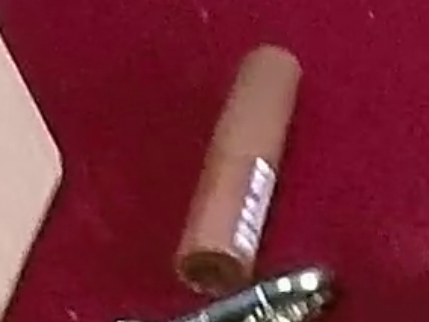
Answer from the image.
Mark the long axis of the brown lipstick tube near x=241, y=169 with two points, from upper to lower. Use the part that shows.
x=278, y=47 and x=209, y=293
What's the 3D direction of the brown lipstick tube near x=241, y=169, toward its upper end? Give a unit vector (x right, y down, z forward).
[0.19, -0.70, 0.69]
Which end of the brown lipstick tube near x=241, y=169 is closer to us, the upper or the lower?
Lower.
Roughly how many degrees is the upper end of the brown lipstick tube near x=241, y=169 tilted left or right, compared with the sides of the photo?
Right by 16°.
